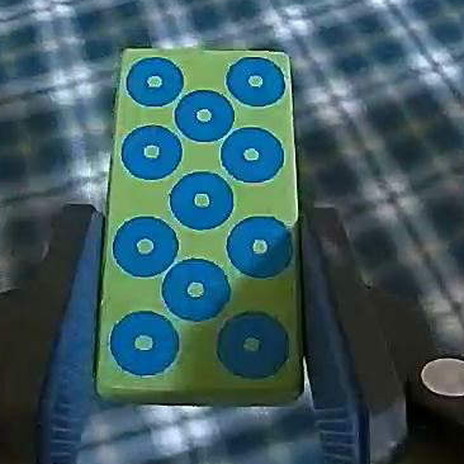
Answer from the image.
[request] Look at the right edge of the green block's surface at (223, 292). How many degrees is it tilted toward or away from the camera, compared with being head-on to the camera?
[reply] 4° away from the camera
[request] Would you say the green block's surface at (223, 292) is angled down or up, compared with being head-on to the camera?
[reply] up
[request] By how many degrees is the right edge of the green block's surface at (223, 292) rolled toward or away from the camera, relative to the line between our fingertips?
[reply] 1° away from the camera
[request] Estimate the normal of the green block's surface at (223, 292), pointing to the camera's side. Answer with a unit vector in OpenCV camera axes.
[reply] [0.08, -0.32, -0.95]
